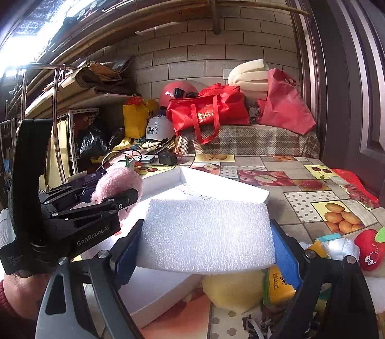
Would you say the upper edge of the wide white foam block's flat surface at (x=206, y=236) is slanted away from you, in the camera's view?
Yep.
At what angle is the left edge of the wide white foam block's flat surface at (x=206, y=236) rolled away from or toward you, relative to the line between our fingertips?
2 deg toward.
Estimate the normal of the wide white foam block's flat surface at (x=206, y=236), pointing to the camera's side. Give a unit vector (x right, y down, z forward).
[-0.03, -0.70, -0.71]
